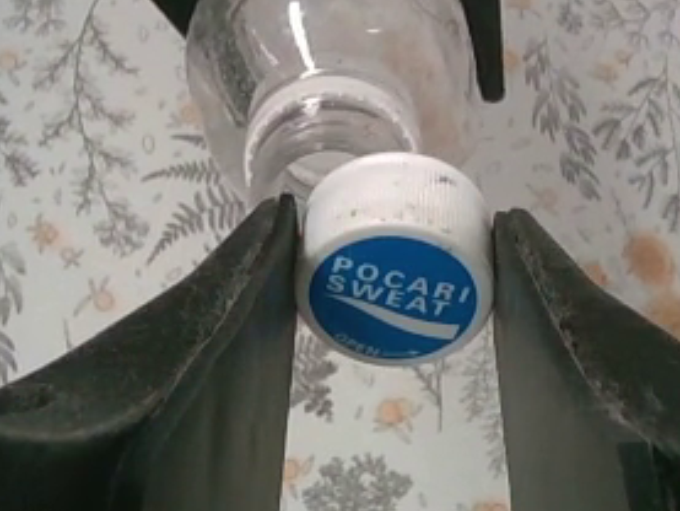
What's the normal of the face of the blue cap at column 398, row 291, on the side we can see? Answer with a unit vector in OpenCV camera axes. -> x=-0.08, y=0.63, z=-0.77
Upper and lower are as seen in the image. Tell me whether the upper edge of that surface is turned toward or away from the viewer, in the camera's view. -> toward
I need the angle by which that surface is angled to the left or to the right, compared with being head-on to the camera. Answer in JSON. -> {"direction": "left", "degrees": 2}
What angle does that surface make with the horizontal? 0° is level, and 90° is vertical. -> 63 degrees
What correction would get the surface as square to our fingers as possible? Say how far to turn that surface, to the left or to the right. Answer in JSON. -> {"turn": "right", "degrees": 1}
